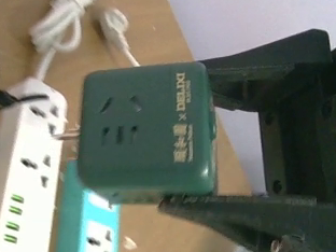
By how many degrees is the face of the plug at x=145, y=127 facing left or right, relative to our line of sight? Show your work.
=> Normal (right, down, forward): (-0.13, -0.32, -0.94)
Result: left by 11 deg
